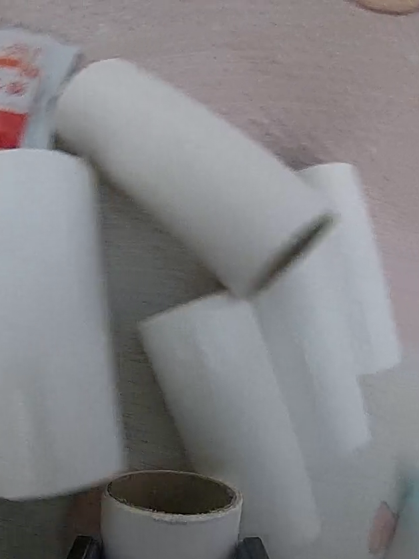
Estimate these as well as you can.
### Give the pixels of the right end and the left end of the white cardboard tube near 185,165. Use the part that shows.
294,259 and 66,86

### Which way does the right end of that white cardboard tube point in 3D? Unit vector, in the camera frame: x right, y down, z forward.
(0.68, 0.68, -0.25)

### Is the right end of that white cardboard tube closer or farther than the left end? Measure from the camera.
Closer.

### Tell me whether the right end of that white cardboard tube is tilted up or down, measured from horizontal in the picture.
Down.

